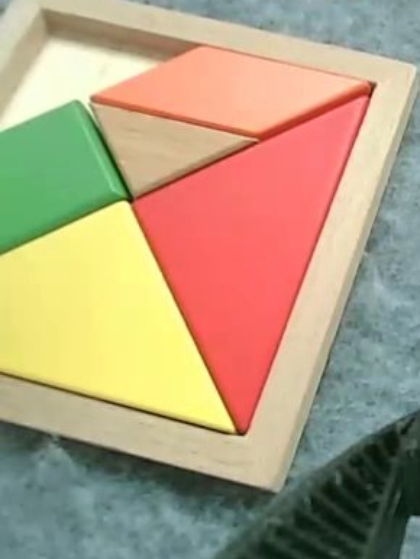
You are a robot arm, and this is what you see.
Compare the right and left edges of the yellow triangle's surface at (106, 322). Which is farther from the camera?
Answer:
the left edge
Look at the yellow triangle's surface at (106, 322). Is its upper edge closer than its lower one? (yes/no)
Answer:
no
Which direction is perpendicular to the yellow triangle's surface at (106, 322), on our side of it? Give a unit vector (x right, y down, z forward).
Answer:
x=-0.32, y=-0.38, z=-0.87
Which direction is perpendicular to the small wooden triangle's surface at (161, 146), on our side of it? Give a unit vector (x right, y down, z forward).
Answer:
x=-0.31, y=-0.40, z=-0.86
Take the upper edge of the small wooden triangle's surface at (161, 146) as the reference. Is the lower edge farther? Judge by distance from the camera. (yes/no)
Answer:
no
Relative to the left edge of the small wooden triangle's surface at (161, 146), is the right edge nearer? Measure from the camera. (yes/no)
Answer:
yes
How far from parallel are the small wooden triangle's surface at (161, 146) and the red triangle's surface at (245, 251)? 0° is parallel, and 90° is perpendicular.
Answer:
1°
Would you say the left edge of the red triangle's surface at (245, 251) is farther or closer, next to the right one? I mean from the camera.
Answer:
farther
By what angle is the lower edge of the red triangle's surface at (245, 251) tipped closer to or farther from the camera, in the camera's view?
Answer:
closer to the camera by 26°
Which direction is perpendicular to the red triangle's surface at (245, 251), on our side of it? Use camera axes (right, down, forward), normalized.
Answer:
x=-0.30, y=-0.39, z=-0.87
